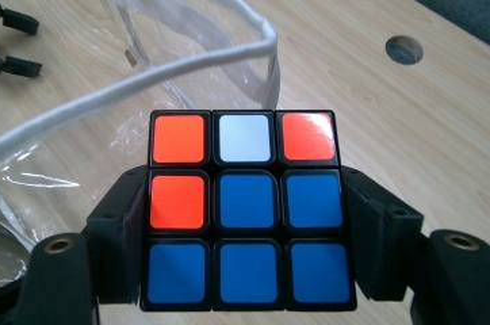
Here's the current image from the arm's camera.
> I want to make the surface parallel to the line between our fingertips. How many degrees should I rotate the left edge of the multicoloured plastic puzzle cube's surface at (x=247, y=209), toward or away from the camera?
Turn it toward the camera by 2°.
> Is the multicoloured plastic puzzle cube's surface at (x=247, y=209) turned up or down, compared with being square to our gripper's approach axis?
Up.
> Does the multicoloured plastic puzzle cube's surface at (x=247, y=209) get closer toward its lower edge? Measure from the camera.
Yep.
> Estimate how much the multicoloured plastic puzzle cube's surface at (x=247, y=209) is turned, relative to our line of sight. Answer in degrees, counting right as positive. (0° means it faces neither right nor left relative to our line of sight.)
5
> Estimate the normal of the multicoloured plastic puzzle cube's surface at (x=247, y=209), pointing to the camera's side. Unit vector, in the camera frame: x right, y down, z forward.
[0.08, -0.32, -0.94]
